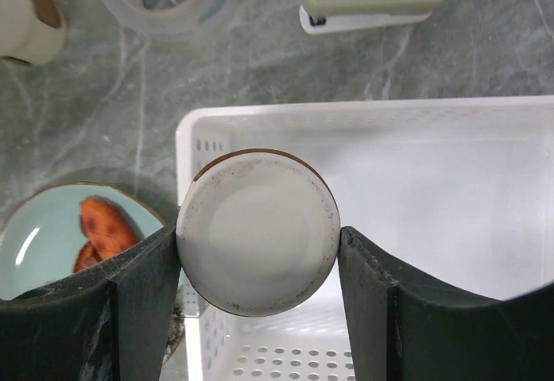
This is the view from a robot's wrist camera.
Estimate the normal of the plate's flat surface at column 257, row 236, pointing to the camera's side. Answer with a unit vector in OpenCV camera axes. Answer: [0.03, 0.07, -1.00]
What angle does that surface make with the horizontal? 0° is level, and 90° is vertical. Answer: 8 deg
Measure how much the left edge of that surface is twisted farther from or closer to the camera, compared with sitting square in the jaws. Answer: 2 deg closer to the camera
